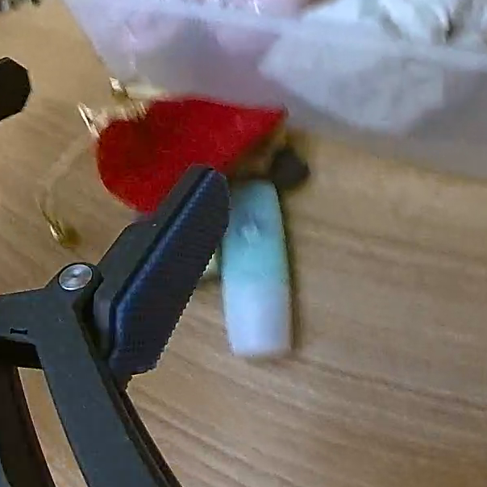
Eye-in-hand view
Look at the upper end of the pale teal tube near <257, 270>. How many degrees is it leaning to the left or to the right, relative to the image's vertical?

to the right by 2 deg

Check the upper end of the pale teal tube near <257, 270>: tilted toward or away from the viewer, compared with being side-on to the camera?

away from the viewer

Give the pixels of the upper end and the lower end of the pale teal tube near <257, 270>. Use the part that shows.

<261, 179> and <256, 360>

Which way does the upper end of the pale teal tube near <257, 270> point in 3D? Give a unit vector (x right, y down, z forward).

(0.08, -0.90, 0.43)

